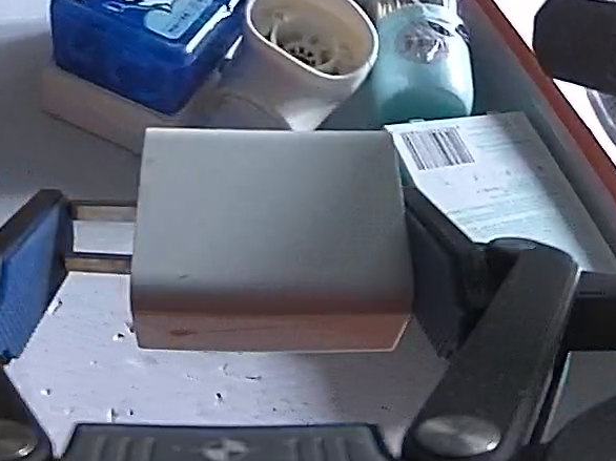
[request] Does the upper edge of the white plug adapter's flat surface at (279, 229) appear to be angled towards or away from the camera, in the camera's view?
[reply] Away from the camera.
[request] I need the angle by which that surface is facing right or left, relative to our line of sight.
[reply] Right by 1°.
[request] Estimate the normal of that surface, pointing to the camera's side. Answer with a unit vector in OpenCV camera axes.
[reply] x=0.04, y=-0.49, z=-0.87
